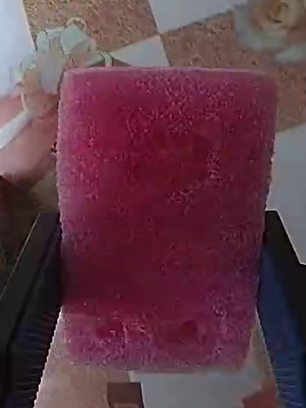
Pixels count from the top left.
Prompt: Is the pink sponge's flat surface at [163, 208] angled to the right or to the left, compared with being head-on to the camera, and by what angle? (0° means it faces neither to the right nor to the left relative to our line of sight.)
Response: left by 8 deg

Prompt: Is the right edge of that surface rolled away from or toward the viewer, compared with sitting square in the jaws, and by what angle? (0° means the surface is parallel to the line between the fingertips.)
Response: toward by 9 deg

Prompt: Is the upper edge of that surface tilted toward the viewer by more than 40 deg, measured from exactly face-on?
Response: no

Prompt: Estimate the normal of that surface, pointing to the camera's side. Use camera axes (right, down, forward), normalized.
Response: x=-0.16, y=0.27, z=-0.95

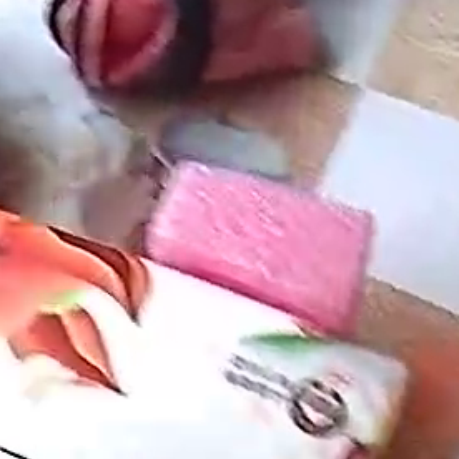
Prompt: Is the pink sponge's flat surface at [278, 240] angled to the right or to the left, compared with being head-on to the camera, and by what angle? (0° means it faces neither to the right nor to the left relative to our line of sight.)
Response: left by 4 deg

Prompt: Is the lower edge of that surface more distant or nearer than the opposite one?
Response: nearer

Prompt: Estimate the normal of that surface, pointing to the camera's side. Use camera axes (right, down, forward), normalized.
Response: x=-0.11, y=-0.40, z=-0.91

